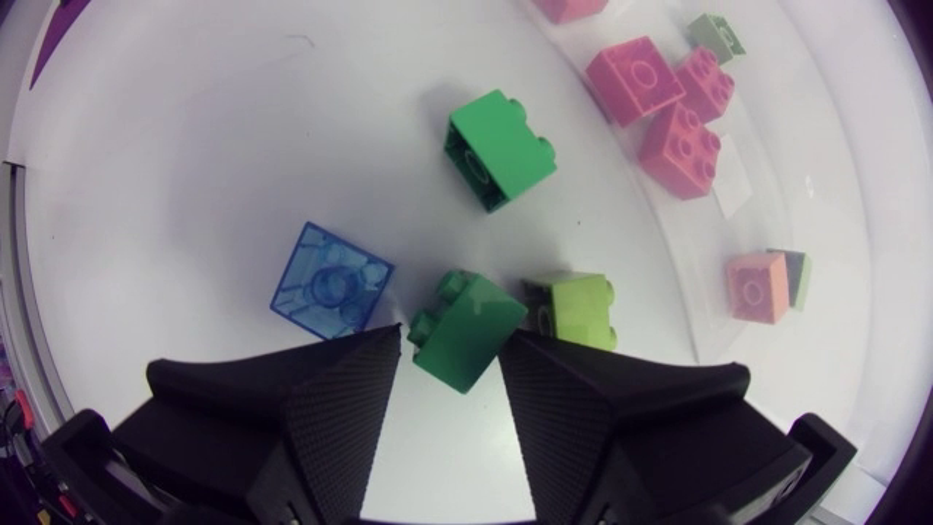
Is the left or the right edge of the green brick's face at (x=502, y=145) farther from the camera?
the right edge
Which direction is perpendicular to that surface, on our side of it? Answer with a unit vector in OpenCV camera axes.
(0.13, 0.02, -0.99)
